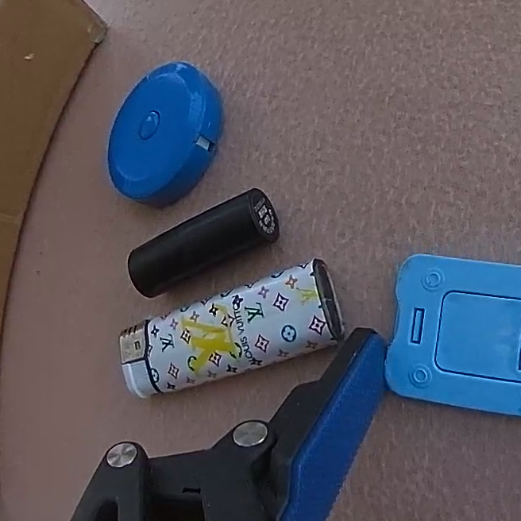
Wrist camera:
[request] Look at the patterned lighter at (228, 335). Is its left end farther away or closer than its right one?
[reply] Farther away
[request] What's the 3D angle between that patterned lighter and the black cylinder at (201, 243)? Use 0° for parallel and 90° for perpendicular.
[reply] 3 deg
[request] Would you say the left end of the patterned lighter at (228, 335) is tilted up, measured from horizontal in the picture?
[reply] No
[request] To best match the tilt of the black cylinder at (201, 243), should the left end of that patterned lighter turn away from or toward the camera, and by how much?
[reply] 0 deg
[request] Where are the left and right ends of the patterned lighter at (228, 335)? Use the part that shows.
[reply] (121, 370) and (337, 297)
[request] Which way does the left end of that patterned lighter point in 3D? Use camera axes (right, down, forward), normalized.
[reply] x=-0.83, y=0.31, z=0.47
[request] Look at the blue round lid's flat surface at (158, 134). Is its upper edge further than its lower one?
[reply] Yes
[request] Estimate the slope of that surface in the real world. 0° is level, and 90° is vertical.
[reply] 2 deg
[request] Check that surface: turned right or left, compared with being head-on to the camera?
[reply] Left
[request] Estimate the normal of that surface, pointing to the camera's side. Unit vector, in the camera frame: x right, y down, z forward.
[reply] x=-0.51, y=-0.14, z=-0.85
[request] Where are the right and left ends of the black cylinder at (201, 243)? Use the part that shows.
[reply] (272, 206) and (131, 282)
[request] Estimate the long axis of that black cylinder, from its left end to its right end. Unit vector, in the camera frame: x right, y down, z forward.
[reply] x=0.81, y=-0.37, z=-0.46
